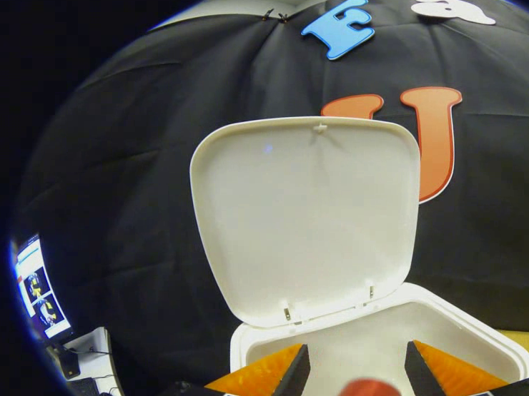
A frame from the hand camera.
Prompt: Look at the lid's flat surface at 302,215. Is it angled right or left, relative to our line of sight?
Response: right

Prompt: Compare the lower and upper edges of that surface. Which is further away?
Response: lower

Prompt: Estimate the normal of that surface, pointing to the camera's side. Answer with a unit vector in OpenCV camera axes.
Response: [0.10, 0.09, -0.99]

